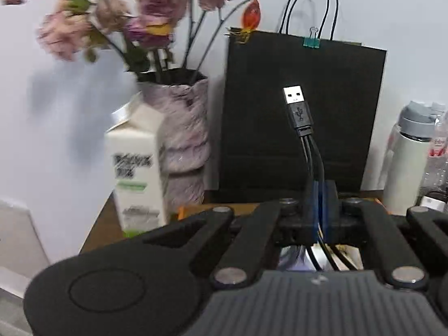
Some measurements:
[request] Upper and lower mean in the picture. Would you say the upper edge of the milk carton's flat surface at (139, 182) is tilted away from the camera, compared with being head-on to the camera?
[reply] No
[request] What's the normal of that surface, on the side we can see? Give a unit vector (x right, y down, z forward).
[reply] x=0.04, y=0.47, z=-0.88
